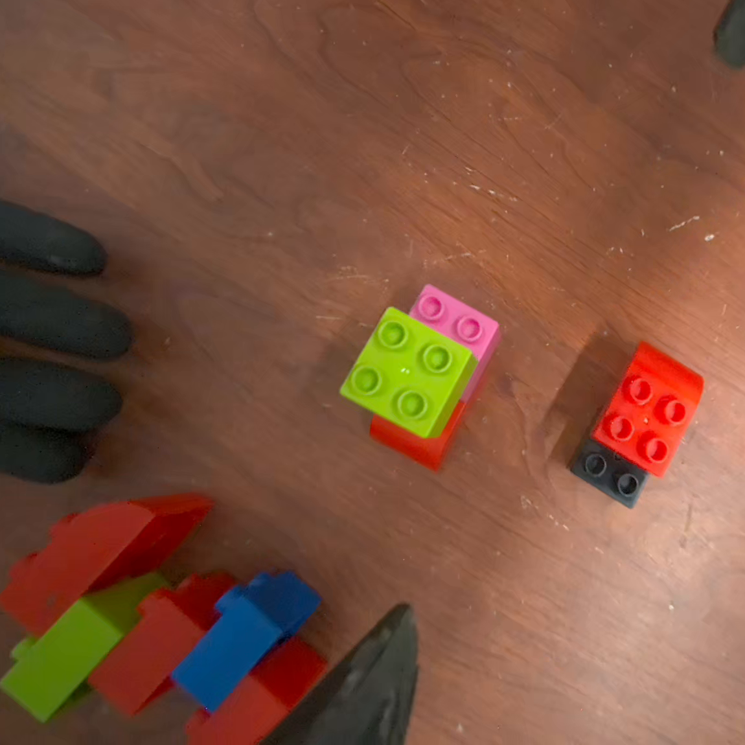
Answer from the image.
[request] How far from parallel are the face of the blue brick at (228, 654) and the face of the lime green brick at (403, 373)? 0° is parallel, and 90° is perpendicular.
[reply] 5 degrees
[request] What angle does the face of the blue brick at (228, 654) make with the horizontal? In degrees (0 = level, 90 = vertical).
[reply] 2 degrees
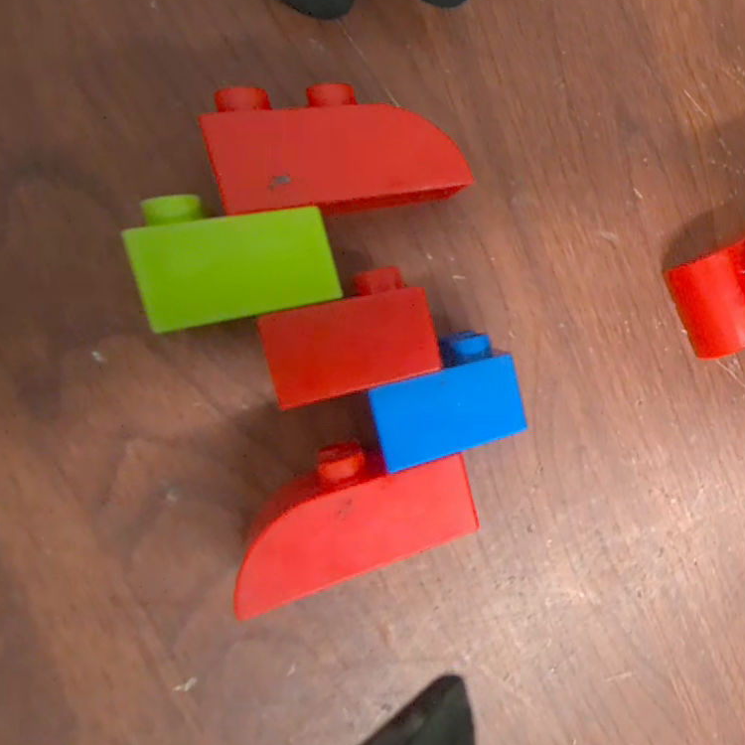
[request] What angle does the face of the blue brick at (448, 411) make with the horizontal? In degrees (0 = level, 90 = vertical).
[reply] 2 degrees
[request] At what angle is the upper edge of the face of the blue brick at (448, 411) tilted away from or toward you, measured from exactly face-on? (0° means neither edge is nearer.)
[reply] toward me by 6 degrees
